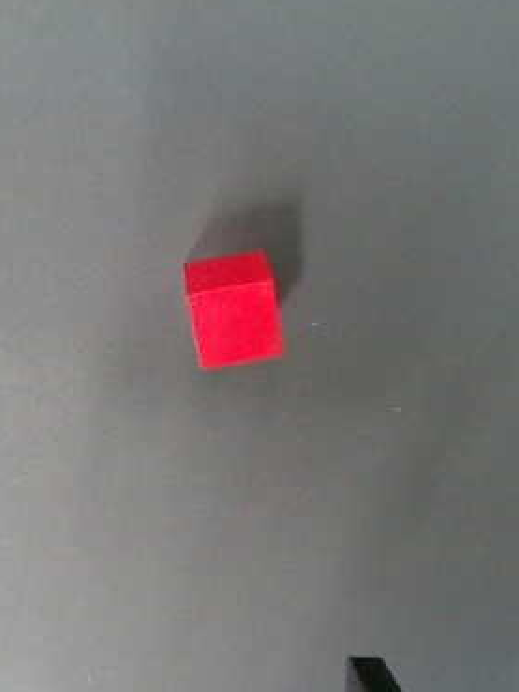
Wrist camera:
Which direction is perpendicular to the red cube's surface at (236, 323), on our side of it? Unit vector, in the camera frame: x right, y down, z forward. [0.04, 0.44, -0.90]
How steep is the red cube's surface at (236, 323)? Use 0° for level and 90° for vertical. 5°.
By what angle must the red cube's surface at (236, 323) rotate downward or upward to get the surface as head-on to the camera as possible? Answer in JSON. {"turn": "up", "degrees": 24}
